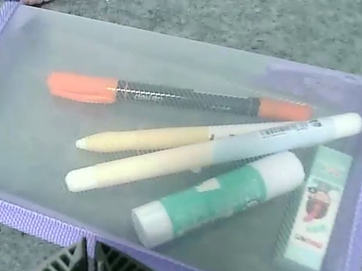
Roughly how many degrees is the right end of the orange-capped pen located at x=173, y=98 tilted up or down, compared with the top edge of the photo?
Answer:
down by 7°
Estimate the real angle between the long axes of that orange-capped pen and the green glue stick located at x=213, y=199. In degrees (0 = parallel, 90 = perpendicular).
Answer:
31°
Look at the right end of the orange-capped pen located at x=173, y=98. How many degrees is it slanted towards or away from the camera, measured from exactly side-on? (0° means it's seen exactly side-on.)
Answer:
away from the camera by 4°
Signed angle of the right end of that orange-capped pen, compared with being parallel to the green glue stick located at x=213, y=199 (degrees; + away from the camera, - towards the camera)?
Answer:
-17
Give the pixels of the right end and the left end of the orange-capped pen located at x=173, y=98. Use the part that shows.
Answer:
x=311, y=114 and x=47, y=83
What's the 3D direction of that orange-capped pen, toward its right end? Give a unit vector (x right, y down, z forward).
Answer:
x=0.99, y=0.14, z=0.09
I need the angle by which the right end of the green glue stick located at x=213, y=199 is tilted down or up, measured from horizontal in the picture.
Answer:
up by 22°
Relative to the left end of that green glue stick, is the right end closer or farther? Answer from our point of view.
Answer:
farther
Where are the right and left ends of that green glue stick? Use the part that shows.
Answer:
x=301, y=163 and x=135, y=231
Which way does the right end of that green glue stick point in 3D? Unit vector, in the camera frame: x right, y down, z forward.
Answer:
x=0.88, y=-0.33, z=0.34
